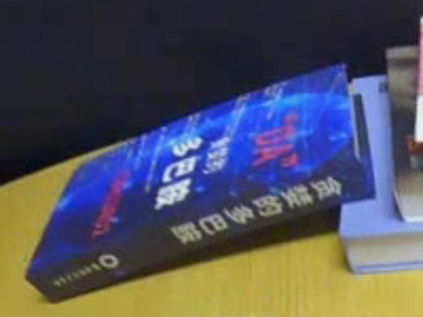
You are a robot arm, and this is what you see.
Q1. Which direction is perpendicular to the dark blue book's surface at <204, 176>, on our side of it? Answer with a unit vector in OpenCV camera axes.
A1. x=-0.50, y=-0.76, z=-0.42

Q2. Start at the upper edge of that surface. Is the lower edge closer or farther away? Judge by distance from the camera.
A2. Closer.

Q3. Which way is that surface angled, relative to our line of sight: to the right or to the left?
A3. Left.

